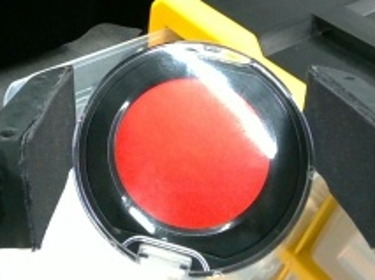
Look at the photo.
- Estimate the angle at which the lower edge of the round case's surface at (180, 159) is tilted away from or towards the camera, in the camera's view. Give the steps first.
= Normal (right, down, forward): x=0.01, y=0.04, z=-1.00
Result: Away from the camera by 5°
